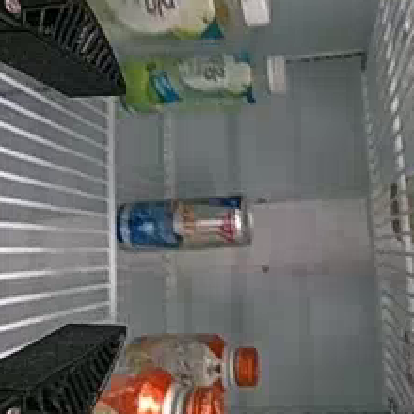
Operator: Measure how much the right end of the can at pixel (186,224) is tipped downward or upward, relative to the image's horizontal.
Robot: up by 3 deg
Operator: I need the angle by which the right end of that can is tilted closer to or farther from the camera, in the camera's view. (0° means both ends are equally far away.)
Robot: closer by 20 deg
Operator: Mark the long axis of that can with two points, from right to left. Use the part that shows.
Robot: (251,220) and (117,228)
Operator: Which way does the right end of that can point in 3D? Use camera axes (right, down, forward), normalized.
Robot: x=0.96, y=-0.06, z=-0.29
